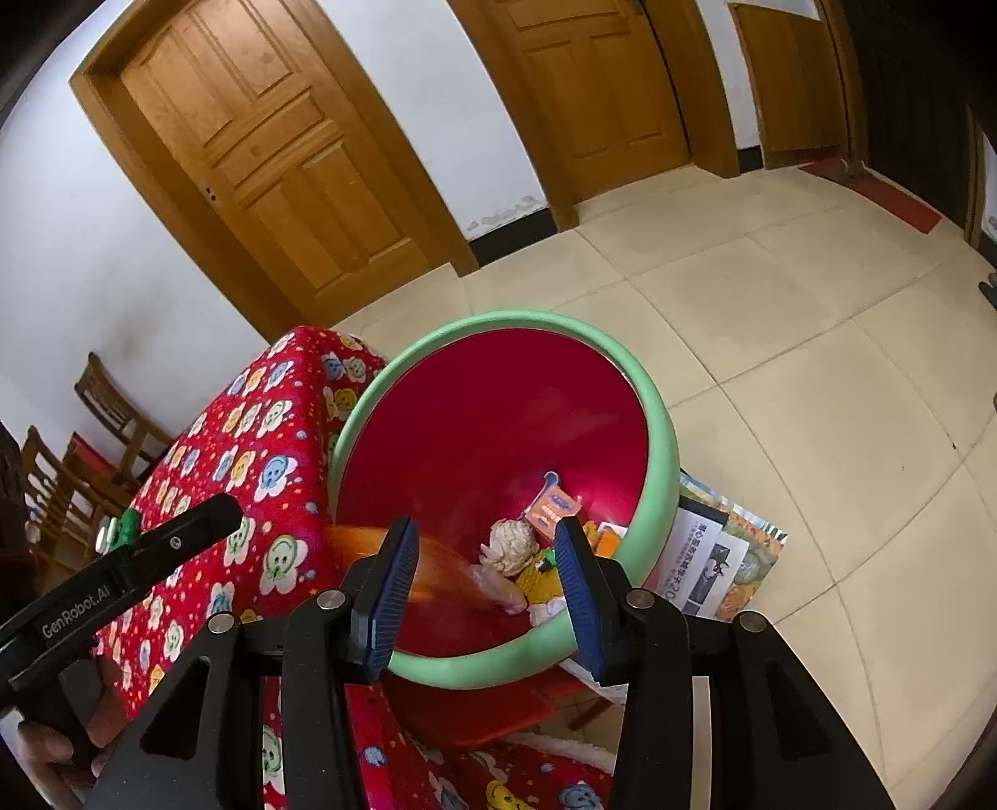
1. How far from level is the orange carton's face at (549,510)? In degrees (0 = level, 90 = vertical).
8°
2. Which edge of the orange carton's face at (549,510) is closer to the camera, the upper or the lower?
lower
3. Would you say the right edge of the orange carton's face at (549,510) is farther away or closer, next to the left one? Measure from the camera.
closer
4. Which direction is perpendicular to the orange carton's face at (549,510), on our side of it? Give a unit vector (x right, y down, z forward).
[-0.30, -0.54, -0.78]
